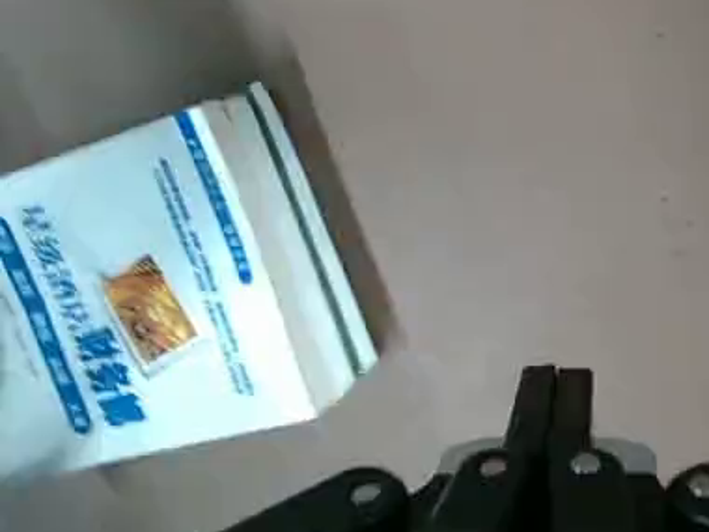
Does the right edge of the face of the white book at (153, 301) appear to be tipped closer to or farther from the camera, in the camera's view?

Closer.

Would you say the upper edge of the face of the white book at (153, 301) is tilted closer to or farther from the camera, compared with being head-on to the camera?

Closer.

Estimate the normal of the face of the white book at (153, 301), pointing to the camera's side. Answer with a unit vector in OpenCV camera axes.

x=-0.47, y=0.28, z=-0.84

